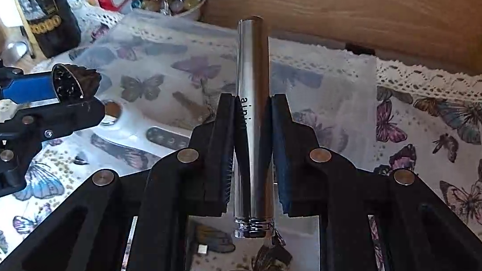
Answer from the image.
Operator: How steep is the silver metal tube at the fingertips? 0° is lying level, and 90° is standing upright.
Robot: 18°
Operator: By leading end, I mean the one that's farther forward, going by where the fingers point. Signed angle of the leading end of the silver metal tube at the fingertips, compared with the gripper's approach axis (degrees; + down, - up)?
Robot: -41
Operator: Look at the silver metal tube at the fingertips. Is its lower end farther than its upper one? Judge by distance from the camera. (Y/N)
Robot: N
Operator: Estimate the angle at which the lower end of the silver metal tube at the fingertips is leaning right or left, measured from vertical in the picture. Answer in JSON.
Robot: {"direction": "right", "degrees": 1}
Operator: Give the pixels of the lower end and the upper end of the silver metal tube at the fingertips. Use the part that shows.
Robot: (254, 237) and (252, 17)
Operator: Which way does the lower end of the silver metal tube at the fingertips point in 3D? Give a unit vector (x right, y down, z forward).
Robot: x=-0.01, y=0.97, z=-0.24
